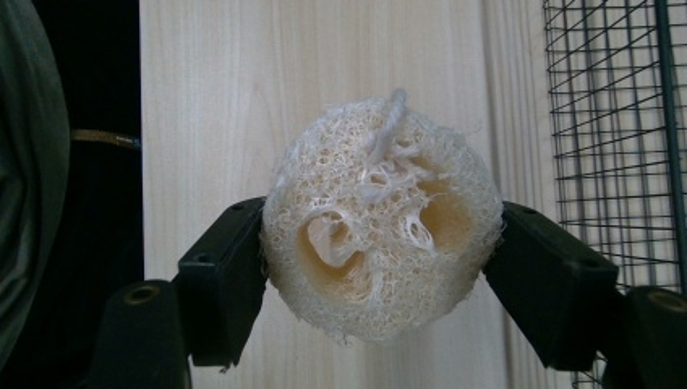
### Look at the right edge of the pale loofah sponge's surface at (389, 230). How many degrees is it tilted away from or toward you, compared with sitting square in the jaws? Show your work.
Normal (right, down, forward): x=0.04, y=0.15, z=-0.99
Line between the fingertips: x=1.00, y=0.01, z=0.01
Result: Away from me by 2°.

